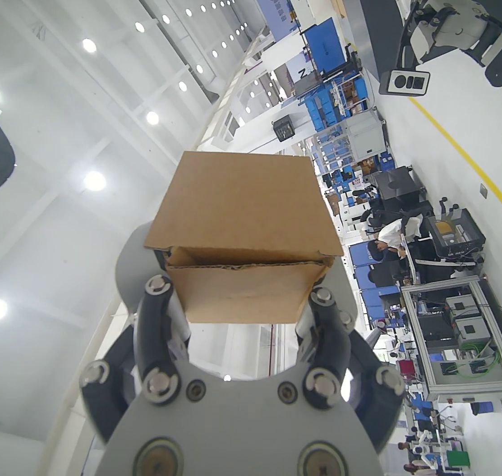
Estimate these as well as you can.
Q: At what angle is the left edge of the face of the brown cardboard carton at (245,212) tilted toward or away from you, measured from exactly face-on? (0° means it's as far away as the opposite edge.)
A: Toward me by 2°.
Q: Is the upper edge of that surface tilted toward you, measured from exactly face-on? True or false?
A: False.
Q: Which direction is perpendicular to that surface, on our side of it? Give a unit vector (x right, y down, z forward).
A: (0.05, -0.61, -0.79)
